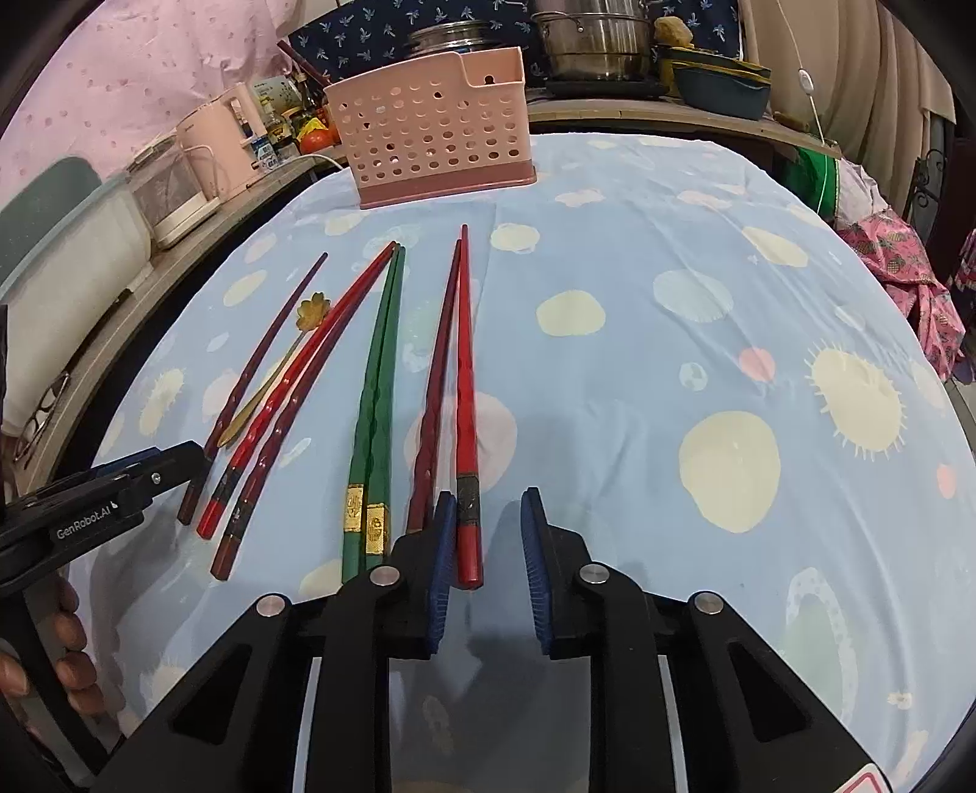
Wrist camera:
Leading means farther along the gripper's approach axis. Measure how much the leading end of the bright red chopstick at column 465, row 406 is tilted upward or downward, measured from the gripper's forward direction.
37 degrees up
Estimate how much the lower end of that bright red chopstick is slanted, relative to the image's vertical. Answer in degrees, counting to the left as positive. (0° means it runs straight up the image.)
-1
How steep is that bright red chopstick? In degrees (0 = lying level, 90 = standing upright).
0 degrees
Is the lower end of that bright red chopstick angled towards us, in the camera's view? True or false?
True
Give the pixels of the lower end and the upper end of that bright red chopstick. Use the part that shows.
column 471, row 589 and column 463, row 224
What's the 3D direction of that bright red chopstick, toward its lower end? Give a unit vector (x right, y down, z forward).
x=0.05, y=0.77, z=-0.64
